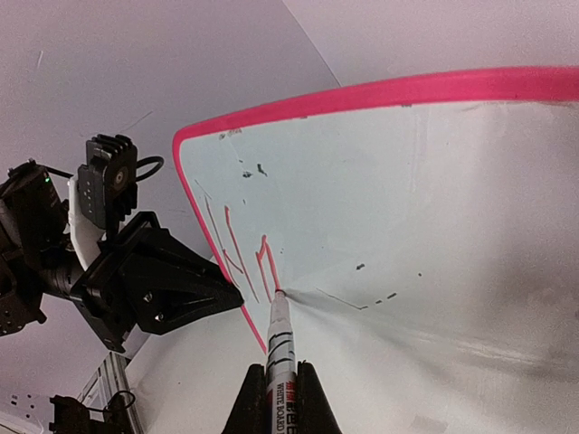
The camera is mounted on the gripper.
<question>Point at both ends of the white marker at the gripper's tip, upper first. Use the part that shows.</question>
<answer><279, 289> and <282, 433></answer>
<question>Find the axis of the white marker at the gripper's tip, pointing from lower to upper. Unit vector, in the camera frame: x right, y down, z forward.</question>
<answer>x=-0.04, y=-0.19, z=0.98</answer>
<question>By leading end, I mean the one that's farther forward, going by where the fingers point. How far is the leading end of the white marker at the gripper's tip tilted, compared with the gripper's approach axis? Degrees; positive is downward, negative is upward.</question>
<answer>15</answer>
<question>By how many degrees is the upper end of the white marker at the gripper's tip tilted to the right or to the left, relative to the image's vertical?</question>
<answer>To the left by 1 deg.</answer>
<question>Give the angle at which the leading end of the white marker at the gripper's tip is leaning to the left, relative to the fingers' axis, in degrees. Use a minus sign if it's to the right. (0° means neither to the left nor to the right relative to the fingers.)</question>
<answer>1</answer>
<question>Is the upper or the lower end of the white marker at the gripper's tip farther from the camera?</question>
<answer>The upper end.</answer>
